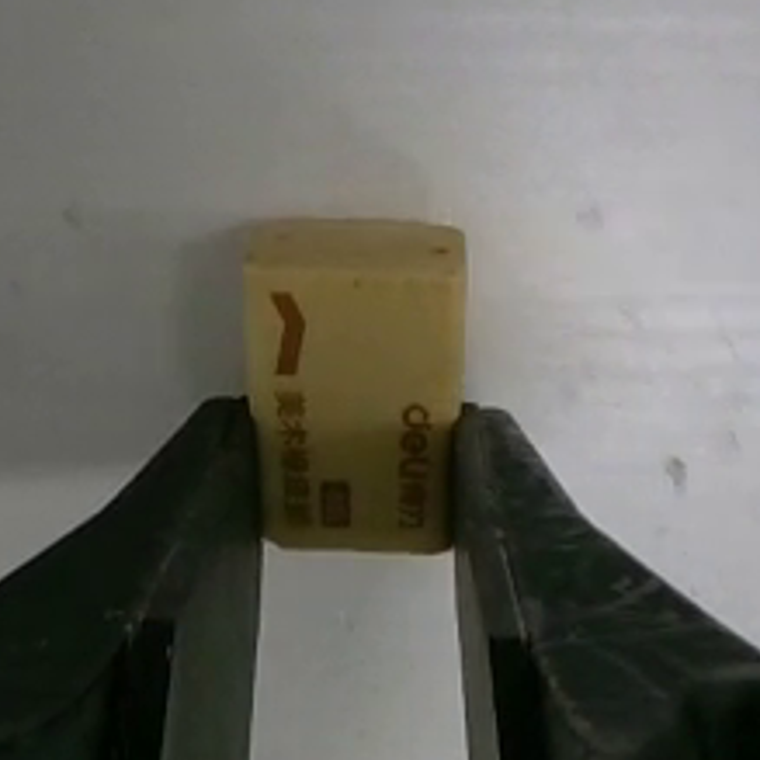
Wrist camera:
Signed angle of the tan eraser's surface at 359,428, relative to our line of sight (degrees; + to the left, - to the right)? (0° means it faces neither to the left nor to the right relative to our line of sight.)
5
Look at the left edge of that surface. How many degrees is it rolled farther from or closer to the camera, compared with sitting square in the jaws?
Farther by 2 deg
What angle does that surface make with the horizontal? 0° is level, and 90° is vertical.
6 deg
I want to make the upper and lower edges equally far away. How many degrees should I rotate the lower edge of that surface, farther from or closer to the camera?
Turn it closer to the camera by 30 deg
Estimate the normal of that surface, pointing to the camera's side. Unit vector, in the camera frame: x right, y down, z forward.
[-0.07, 0.47, -0.88]
